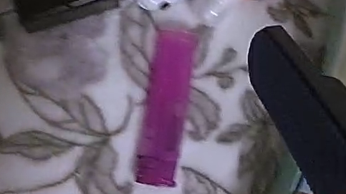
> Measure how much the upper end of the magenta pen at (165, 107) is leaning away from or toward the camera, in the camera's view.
away by 4 degrees
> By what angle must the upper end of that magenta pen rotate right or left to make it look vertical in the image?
turn it left by 11 degrees
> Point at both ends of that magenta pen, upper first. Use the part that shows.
(179, 28) and (149, 185)
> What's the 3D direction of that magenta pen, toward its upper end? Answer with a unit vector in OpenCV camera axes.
(0.15, -0.98, 0.09)
